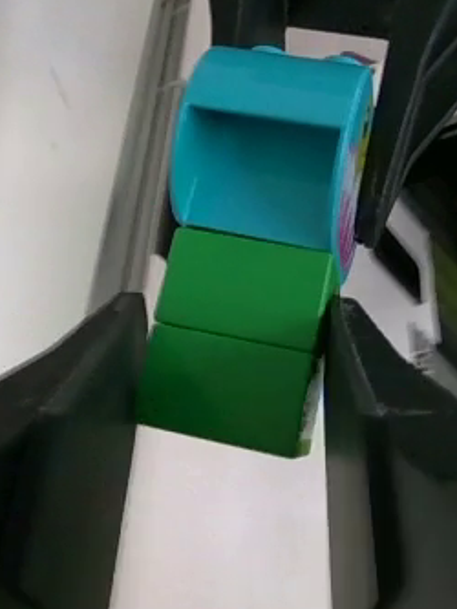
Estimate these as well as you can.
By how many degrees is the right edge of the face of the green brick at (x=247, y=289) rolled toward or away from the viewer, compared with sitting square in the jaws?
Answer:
Toward by 6°.
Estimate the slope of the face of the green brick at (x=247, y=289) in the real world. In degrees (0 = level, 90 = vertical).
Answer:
64°.
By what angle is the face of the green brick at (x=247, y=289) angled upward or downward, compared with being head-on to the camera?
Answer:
Up by 6°.
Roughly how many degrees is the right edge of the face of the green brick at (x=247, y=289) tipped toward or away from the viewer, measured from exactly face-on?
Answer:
Toward by 6°.
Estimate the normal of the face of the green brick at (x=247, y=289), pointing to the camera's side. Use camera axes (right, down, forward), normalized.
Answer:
x=-0.14, y=-0.09, z=-0.99
